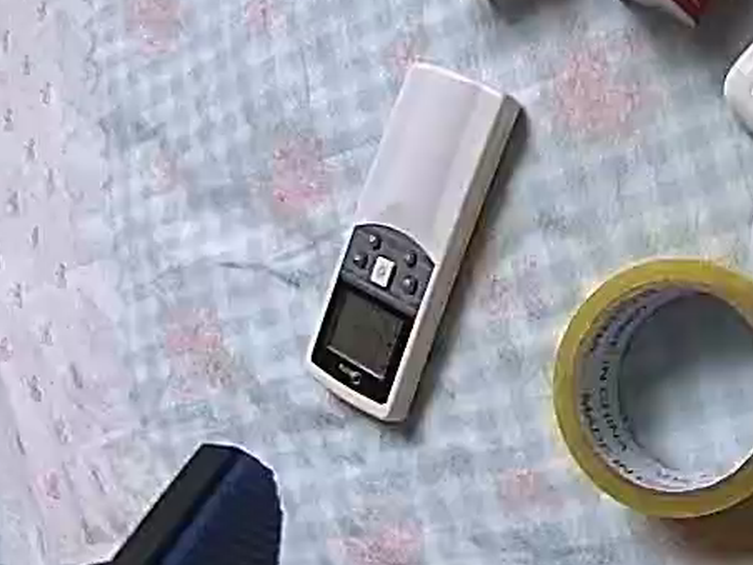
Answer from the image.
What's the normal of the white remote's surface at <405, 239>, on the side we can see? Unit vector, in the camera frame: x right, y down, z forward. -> [-0.60, -0.07, -0.79]
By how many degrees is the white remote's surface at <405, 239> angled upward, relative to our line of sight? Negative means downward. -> 7
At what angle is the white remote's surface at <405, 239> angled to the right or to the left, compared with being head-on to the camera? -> 36° left
